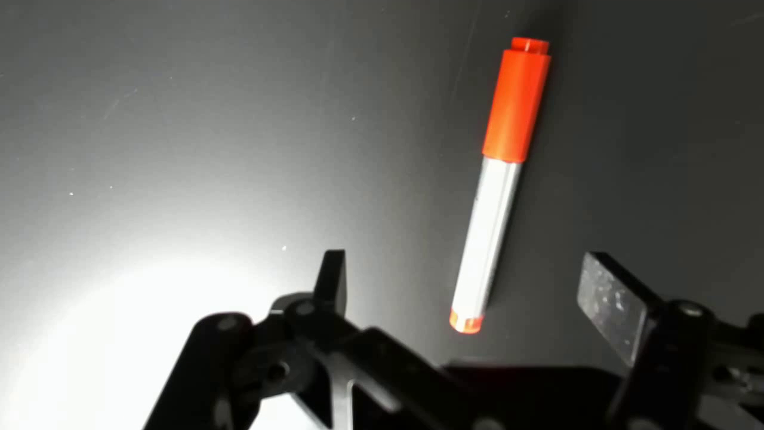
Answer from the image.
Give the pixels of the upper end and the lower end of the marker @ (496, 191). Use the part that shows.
(532, 38) and (463, 333)
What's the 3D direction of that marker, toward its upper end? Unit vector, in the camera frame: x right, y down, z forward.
(0.10, -0.90, -0.41)
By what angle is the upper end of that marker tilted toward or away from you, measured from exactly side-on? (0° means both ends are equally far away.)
toward by 21°
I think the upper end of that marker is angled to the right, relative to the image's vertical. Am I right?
yep
